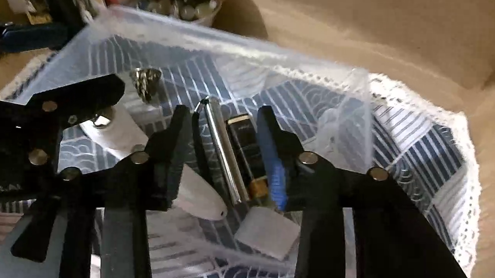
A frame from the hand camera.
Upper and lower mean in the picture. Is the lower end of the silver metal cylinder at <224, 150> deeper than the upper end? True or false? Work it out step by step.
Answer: Ends: lower <241, 203>; upper <208, 97>
Axis, upper to lower (right, down, forward): [0.32, 0.89, -0.33]
Result: False.
